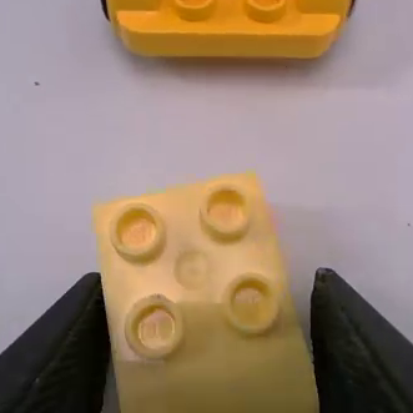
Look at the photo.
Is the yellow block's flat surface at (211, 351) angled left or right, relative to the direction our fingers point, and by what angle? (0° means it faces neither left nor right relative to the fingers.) 4 degrees right
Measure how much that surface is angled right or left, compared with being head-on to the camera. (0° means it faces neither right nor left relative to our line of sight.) 3 degrees right
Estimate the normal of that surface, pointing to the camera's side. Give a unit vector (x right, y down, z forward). (0.04, -0.10, -0.99)
